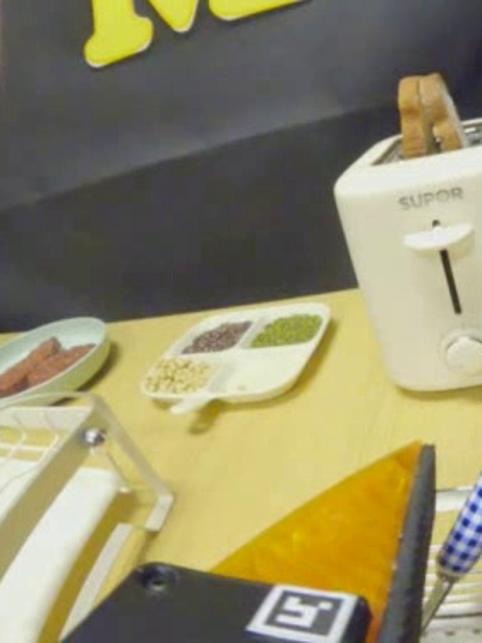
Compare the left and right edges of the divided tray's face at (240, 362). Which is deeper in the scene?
left
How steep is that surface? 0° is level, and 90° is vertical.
2°
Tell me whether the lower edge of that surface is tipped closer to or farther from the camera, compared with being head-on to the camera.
closer
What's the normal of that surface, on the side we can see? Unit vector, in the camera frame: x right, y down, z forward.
(-0.33, -0.86, -0.39)
